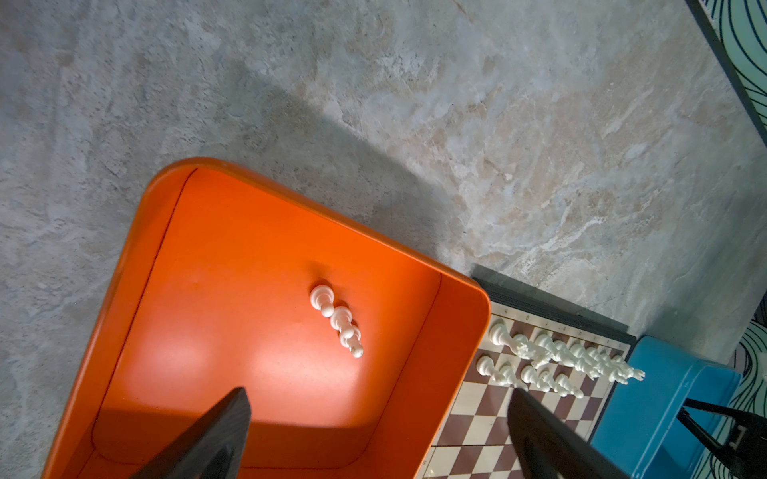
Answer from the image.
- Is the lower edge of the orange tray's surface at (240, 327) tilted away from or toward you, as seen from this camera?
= away from me
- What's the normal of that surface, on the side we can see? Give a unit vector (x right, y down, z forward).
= [0.38, 0.22, -0.90]
